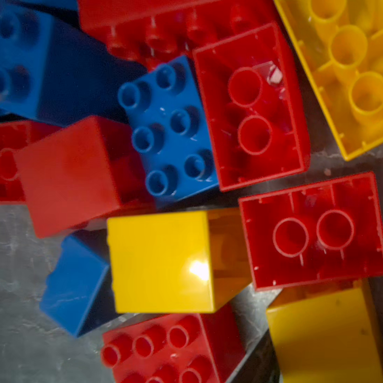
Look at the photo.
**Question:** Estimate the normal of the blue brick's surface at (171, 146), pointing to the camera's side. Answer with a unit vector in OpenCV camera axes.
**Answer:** [-0.63, -0.01, -0.78]

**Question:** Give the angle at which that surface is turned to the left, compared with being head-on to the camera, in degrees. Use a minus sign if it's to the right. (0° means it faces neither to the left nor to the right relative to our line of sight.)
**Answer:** 42

